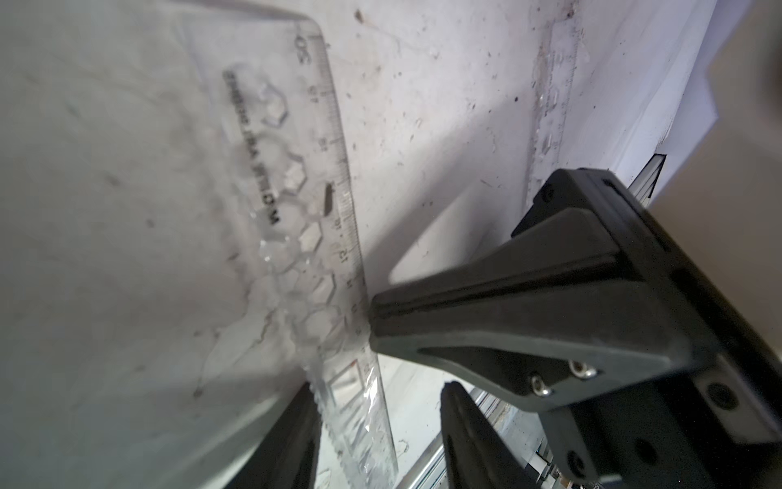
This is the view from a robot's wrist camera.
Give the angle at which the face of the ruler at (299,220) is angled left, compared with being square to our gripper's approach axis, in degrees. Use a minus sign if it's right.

-39

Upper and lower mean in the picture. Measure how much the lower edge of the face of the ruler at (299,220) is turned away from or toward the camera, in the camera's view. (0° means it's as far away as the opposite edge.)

Away by 18°

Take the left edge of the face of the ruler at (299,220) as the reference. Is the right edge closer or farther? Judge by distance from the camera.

Farther

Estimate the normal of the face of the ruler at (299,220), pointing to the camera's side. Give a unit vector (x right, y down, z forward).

(0.65, 0.35, -0.68)

